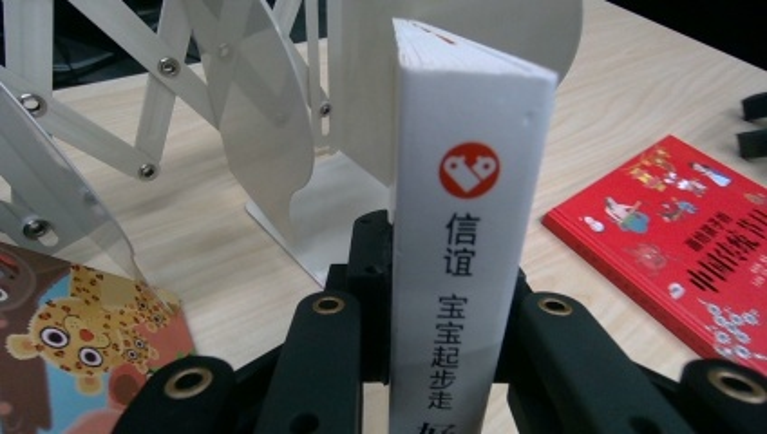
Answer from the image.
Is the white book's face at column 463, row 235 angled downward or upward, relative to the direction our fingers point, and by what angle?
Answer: 11 deg down.
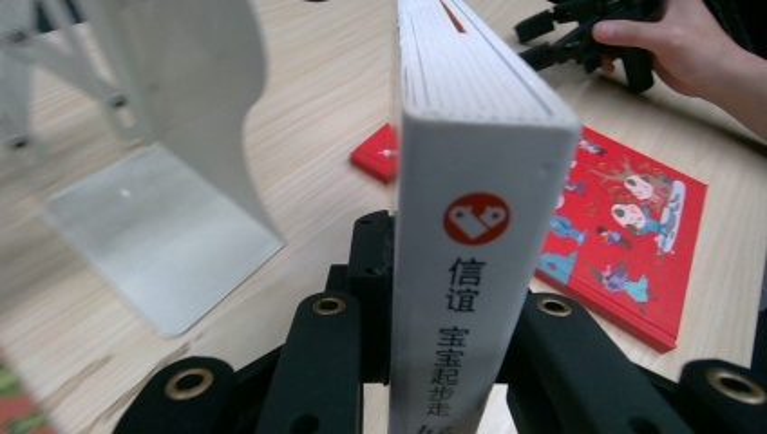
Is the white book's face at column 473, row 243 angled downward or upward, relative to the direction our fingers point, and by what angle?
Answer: 18 deg down.
